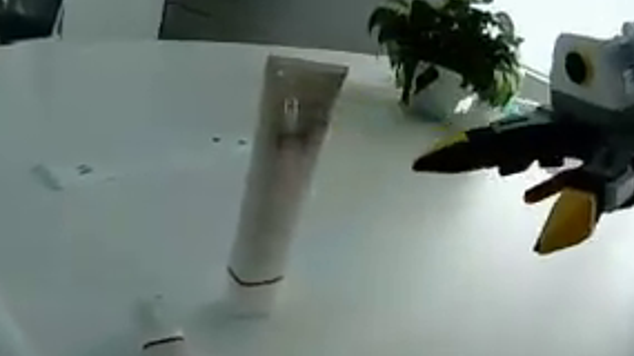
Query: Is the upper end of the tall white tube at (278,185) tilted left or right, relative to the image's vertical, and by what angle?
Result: Right by 15 degrees
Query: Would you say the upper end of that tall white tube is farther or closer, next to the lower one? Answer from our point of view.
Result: Closer
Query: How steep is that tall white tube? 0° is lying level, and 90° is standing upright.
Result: 87 degrees
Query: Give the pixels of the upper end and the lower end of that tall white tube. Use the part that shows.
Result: (312,58) and (244,311)
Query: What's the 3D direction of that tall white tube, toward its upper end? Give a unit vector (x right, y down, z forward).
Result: x=0.27, y=-0.89, z=-0.36
